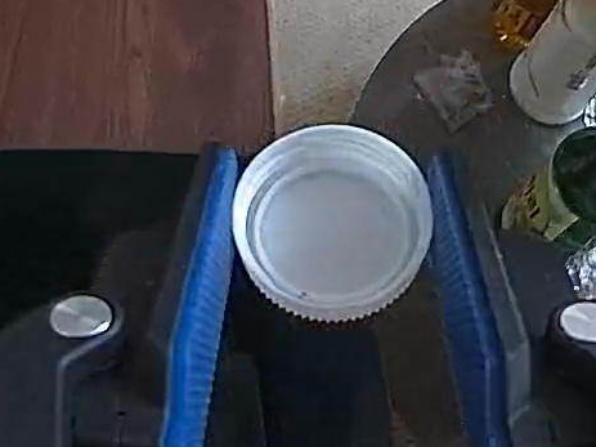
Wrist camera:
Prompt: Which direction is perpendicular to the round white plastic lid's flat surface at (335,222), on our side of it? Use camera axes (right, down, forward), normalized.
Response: [-0.11, -0.36, -0.93]

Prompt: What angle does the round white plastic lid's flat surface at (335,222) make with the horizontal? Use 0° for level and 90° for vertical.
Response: 14 degrees

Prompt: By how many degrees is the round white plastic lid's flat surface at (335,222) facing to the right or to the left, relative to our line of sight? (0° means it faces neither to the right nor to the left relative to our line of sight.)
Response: 4 degrees to the left

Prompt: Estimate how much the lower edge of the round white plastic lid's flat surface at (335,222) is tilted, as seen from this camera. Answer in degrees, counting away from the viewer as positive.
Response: -21

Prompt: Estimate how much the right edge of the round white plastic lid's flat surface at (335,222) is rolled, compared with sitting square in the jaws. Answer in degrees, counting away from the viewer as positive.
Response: -5

